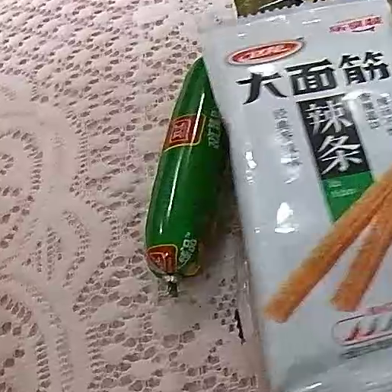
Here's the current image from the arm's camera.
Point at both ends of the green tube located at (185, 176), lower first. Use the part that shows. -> (172, 294) and (208, 60)
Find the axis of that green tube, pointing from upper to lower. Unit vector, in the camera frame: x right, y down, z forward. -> x=-0.09, y=0.90, z=-0.42
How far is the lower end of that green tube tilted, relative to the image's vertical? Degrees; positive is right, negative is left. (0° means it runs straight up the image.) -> -9
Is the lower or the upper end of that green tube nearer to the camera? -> the lower end
